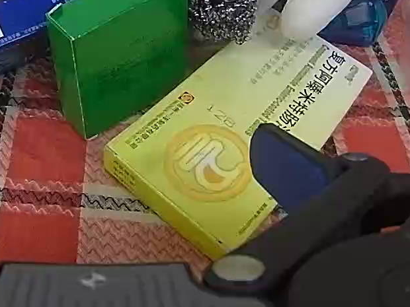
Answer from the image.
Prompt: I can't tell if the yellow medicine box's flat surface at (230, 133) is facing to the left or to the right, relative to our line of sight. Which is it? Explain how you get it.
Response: Normal (right, down, forward): [0.16, -0.50, -0.85]
Result: right

